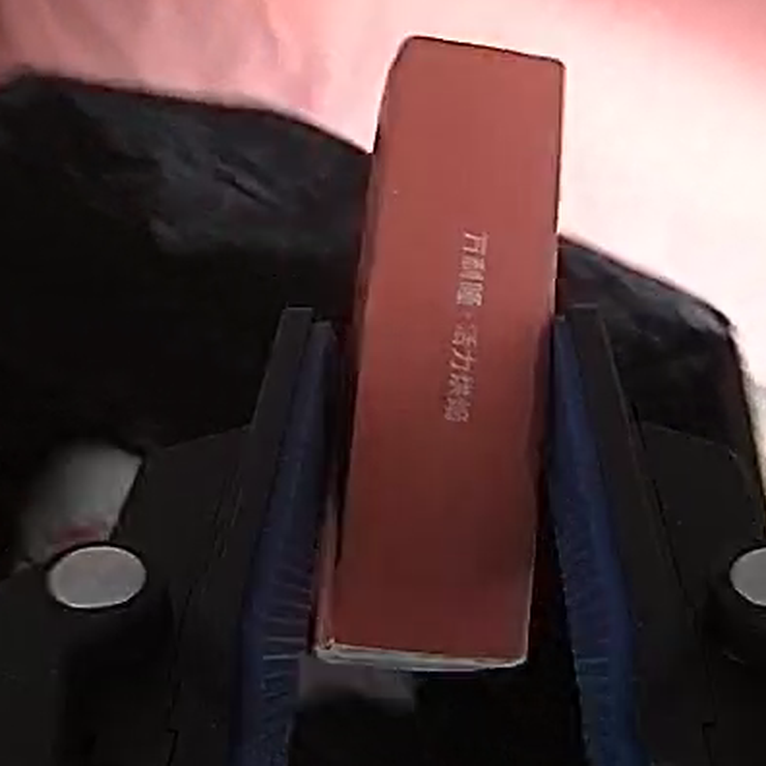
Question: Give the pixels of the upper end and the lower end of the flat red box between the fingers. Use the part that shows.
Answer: column 477, row 42 and column 421, row 668

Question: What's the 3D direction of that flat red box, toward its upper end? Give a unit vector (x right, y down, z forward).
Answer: [0.10, -0.99, 0.12]

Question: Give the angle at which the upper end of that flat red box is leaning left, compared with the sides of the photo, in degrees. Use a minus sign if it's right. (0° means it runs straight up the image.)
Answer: -5

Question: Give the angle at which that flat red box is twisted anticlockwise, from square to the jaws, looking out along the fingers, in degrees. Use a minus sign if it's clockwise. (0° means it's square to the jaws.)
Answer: -6

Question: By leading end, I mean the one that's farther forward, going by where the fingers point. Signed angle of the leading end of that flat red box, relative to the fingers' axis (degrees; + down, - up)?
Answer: -53

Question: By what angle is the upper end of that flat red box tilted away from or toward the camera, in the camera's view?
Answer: 9° away from the camera

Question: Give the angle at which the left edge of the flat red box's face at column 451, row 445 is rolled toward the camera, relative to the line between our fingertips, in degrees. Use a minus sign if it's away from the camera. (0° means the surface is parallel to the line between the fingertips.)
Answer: 5

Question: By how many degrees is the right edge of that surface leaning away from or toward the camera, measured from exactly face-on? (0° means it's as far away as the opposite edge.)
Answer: 6° away from the camera

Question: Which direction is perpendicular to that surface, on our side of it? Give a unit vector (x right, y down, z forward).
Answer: [0.06, -0.11, -0.99]

